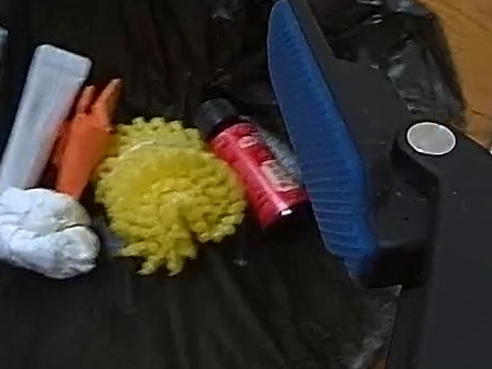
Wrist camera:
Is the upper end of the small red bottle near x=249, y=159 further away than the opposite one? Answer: Yep
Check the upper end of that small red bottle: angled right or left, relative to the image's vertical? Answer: Left
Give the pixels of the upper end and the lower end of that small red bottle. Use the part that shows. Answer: x=207, y=100 and x=291, y=216
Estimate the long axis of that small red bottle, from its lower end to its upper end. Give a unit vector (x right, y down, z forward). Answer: (-0.50, -0.73, 0.46)
